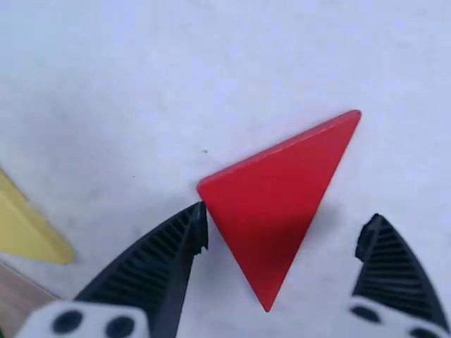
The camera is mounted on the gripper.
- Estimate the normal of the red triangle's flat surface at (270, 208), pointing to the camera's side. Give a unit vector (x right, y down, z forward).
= x=-0.06, y=0.36, z=-0.93
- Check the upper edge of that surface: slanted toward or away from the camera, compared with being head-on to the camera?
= Toward
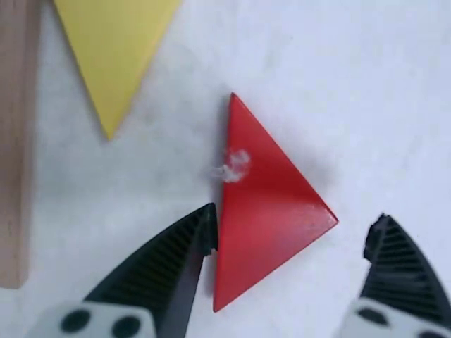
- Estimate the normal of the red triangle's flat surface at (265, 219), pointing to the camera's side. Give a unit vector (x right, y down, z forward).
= x=-0.02, y=0.22, z=-0.98
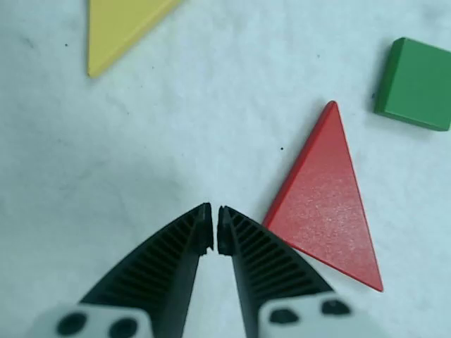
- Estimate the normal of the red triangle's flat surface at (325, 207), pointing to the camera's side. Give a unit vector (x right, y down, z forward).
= x=0.05, y=0.08, z=-1.00
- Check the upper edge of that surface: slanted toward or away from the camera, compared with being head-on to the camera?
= Toward
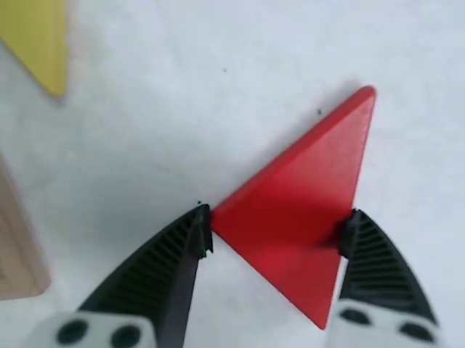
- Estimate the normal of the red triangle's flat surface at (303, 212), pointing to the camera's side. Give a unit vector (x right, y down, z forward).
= x=0.03, y=0.40, z=-0.92
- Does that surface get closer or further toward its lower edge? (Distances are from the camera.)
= Further
